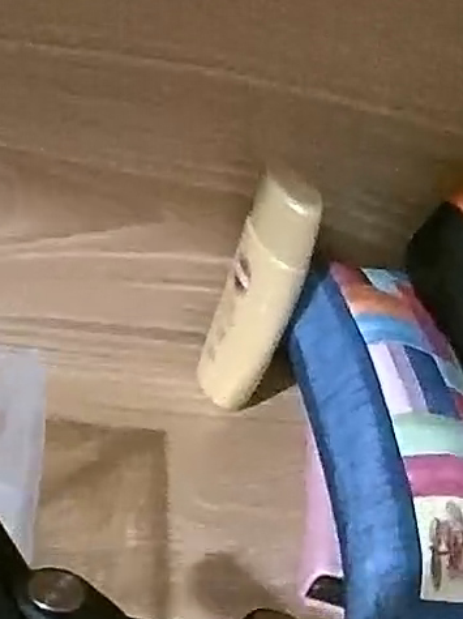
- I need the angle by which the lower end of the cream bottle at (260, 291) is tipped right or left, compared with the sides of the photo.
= 19° left
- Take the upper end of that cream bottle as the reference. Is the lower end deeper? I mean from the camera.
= yes
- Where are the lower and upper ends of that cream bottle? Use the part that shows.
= (216, 404) and (296, 176)
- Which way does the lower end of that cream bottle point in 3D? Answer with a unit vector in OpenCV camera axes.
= x=-0.30, y=0.80, z=0.52
